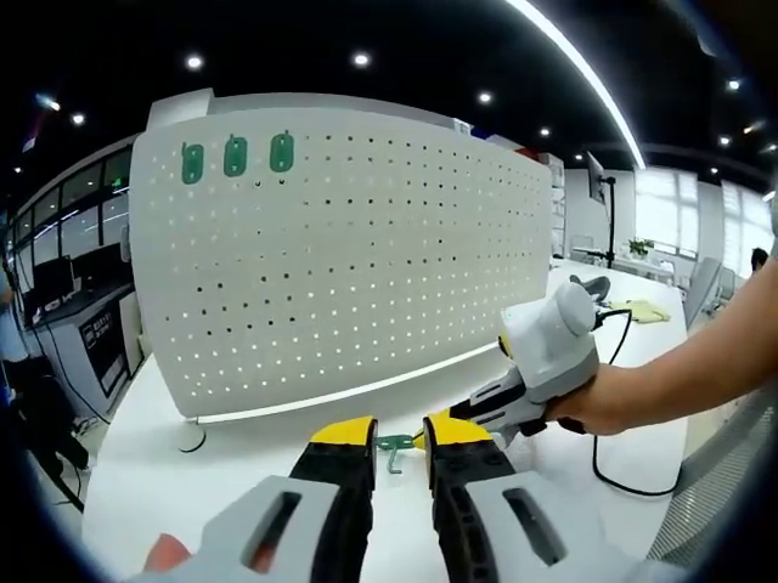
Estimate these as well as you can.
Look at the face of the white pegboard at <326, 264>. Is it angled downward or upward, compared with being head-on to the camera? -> Downward.
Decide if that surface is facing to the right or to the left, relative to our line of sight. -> To the right.
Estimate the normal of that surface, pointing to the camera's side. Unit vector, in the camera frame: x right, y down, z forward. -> x=0.44, y=0.24, z=-0.87
